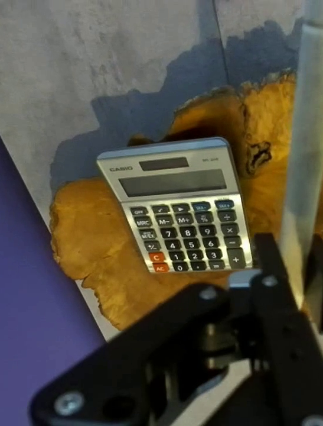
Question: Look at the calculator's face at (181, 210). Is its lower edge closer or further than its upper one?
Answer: further

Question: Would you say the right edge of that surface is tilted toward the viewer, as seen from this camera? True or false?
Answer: true

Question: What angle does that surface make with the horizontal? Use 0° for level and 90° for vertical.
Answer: 13°

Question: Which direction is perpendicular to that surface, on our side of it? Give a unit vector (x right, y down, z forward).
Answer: [-0.17, 0.69, -0.70]

